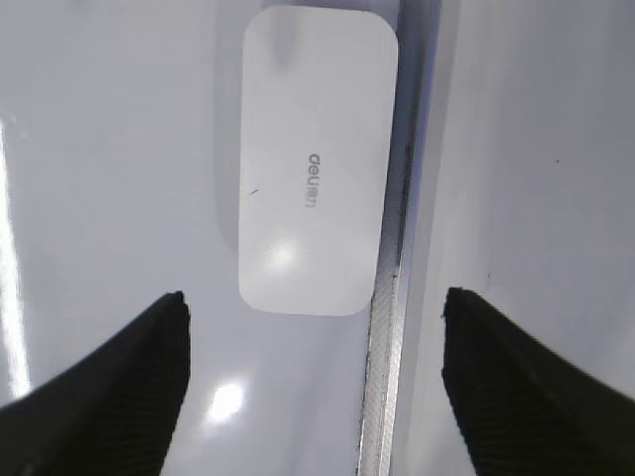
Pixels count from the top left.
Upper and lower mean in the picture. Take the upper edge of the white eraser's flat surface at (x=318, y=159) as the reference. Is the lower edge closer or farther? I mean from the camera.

farther

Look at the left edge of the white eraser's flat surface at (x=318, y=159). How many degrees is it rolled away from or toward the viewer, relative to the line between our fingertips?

away by 3 deg

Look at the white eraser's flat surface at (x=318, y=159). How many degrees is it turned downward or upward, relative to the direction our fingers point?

up by 7 deg

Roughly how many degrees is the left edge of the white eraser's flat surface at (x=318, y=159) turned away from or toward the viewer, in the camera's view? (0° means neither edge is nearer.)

away by 1 deg

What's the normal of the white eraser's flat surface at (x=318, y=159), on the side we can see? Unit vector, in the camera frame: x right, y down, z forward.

[-0.02, 0.33, -0.94]

